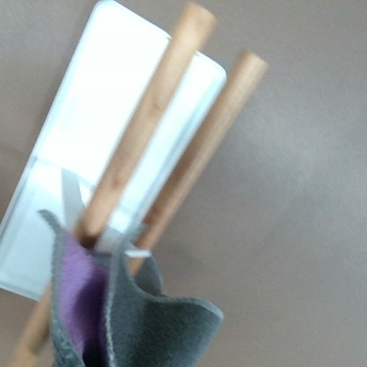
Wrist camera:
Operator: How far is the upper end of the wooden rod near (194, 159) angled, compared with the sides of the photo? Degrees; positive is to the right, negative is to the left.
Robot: 32
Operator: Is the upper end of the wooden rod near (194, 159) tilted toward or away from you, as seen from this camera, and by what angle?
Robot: 5 degrees toward
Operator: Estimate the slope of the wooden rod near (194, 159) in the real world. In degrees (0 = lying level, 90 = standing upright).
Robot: 1 degree
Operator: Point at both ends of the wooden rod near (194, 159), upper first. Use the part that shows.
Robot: (257, 56) and (139, 247)
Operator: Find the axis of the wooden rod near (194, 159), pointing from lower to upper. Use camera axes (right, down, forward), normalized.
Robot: (0.51, -0.85, -0.14)
